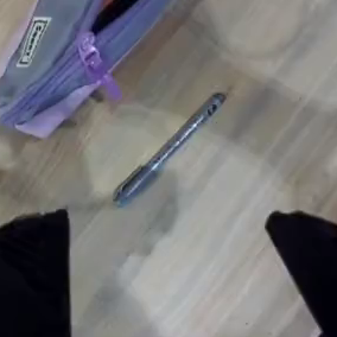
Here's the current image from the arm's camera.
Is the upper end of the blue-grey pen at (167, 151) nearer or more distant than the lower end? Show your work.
Ends: upper (222, 93); lower (116, 204)
Axis, lower to upper (right, down, forward): [0.66, -0.71, 0.25]
Result: more distant
